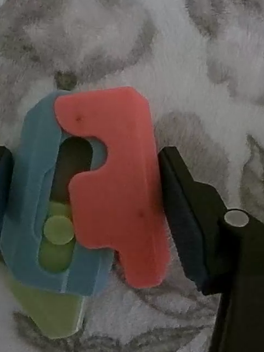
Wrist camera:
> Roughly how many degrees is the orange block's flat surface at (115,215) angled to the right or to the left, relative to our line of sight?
to the right by 3°
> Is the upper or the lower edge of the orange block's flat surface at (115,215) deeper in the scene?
the lower edge
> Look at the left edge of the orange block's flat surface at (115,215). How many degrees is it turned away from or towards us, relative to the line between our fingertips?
away from us by 4°
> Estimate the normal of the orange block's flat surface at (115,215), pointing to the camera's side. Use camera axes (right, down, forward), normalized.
x=0.10, y=0.16, z=-0.98
